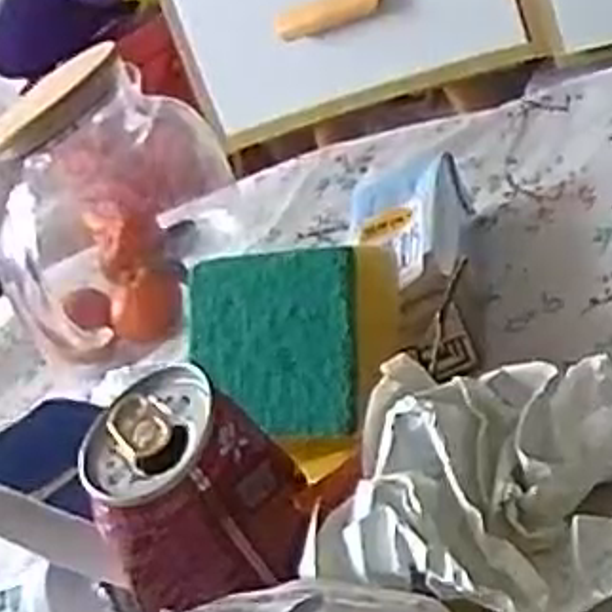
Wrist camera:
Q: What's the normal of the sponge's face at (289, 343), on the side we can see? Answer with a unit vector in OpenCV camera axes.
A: x=-0.70, y=0.07, z=-0.71
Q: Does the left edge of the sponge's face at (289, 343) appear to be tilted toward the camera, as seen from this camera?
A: no
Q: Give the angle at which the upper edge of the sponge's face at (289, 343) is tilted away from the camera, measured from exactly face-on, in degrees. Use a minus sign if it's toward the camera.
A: -8
